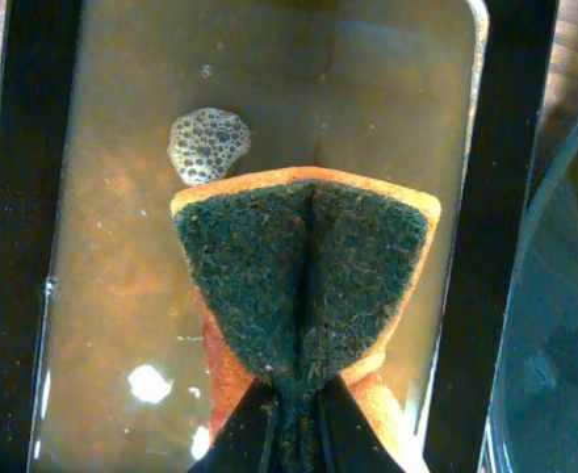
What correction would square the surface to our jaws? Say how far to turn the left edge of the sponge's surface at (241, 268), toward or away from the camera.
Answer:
turn it away from the camera by 2 deg
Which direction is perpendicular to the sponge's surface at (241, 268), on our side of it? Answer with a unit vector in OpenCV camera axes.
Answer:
[0.02, -0.09, -1.00]
